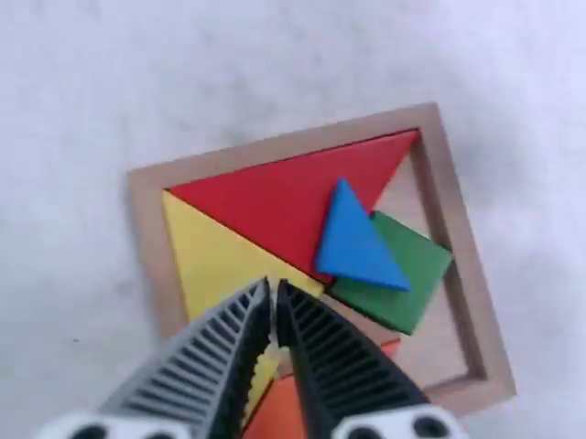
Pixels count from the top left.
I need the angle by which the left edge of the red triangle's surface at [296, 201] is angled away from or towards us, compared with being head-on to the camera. towards by 7°
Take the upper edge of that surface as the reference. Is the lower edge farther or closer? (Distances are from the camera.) closer
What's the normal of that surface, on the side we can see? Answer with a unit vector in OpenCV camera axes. (0.11, -0.12, -0.99)
